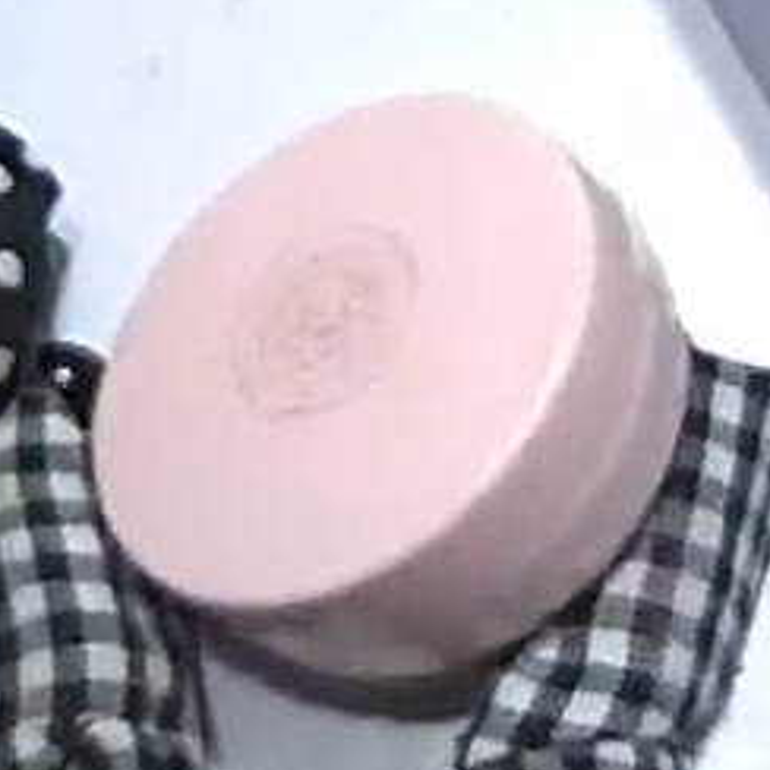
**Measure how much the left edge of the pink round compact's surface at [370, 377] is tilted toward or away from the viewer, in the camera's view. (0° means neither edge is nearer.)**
31 deg away from the viewer.

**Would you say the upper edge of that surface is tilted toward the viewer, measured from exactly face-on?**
Nope.

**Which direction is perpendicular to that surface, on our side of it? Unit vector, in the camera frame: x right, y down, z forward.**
x=-0.48, y=-0.33, z=-0.81

